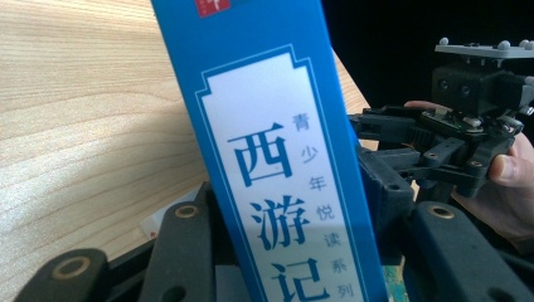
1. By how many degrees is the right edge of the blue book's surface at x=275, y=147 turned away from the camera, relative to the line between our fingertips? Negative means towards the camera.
-4
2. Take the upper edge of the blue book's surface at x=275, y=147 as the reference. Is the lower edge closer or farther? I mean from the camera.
farther
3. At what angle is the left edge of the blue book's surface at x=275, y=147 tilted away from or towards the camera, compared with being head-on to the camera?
away from the camera by 3 degrees
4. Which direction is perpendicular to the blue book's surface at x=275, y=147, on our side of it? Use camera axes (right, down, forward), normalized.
(-0.07, 0.27, -0.96)
